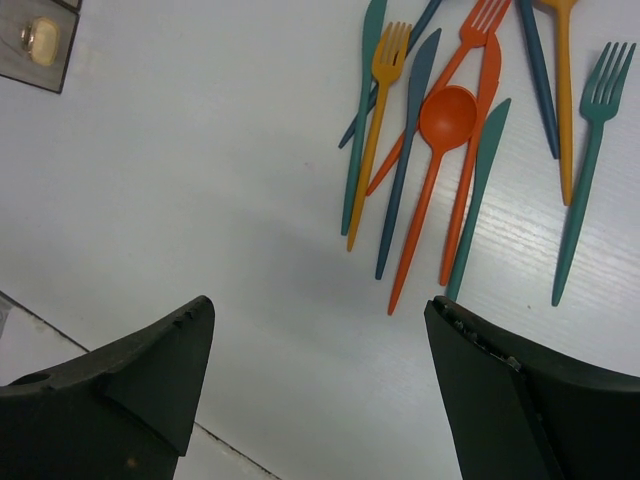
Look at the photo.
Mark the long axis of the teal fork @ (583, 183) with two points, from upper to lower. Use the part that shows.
(616, 42) and (555, 306)

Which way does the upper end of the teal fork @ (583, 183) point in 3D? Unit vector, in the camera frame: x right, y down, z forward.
[0.15, -0.98, -0.12]

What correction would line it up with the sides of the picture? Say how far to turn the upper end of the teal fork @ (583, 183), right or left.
Turn it left by 13 deg

